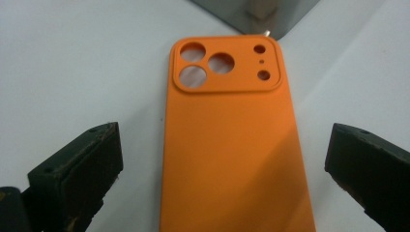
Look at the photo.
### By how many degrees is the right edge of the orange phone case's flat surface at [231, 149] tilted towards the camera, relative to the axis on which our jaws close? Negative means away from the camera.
1

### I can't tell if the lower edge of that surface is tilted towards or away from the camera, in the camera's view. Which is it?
towards

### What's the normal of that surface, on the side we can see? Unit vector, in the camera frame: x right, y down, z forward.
(-0.02, -0.35, -0.94)

